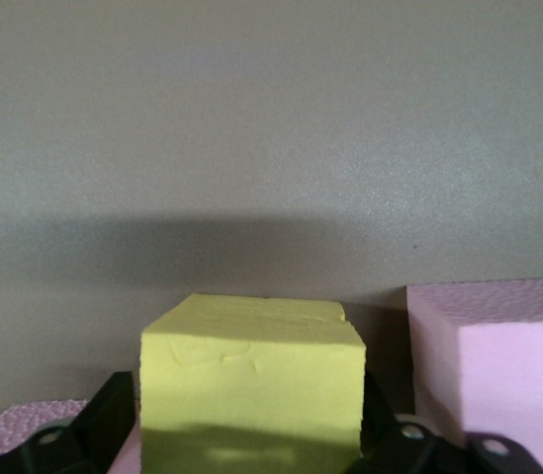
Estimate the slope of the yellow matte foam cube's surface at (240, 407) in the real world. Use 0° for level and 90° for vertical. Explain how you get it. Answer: Normal (right, down, forward): x=-0.06, y=0.01, z=-1.00
Up: x=-0.09, y=0.04, z=-1.00
Result: 2°
